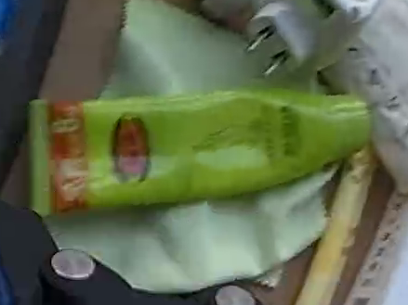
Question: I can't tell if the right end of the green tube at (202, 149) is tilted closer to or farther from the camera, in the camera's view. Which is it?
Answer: Farther from the camera

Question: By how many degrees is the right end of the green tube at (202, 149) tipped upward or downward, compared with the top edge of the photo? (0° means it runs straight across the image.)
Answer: Upward by 6°

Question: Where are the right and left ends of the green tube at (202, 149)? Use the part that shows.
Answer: (369, 124) and (29, 162)

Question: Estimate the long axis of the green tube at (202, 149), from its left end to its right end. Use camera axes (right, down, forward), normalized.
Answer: (0.94, -0.07, 0.34)

